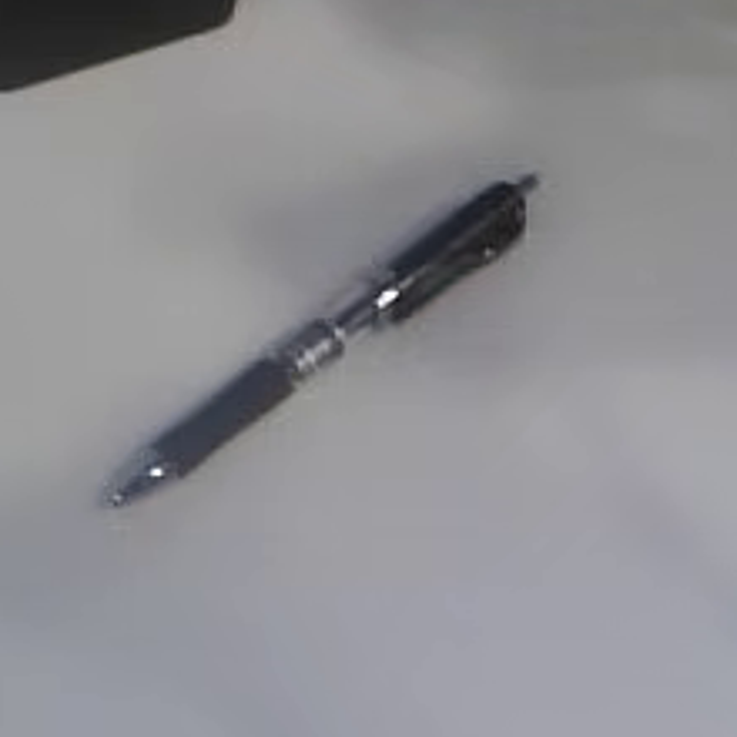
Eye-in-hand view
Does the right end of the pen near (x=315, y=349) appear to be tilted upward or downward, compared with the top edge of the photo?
up

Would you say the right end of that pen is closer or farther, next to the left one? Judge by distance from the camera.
farther

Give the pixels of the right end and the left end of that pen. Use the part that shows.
(x=542, y=184) and (x=108, y=500)

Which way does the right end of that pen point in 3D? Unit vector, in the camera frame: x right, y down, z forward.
[0.67, -0.52, 0.53]

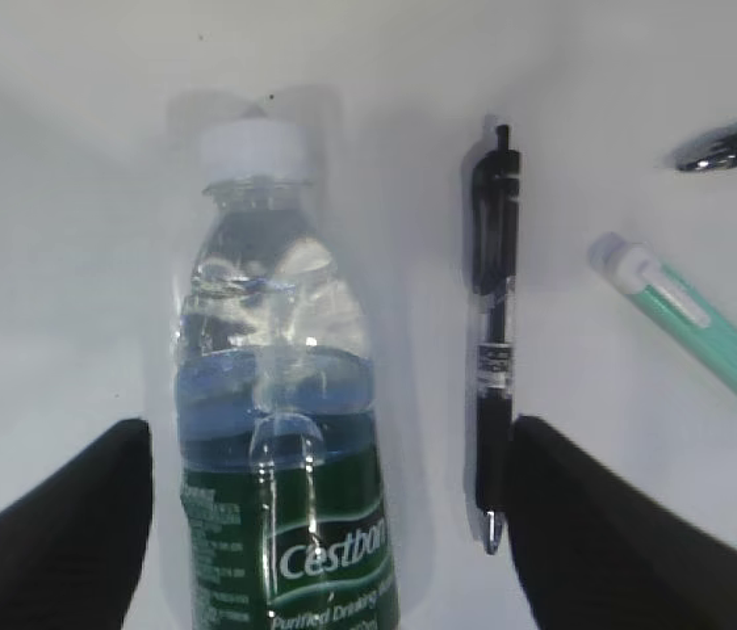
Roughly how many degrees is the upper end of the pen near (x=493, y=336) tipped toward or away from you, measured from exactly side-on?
5° toward

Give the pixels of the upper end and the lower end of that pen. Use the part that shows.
(x=495, y=127) and (x=492, y=554)

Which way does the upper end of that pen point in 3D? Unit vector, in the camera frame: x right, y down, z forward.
[0.01, -1.00, -0.05]

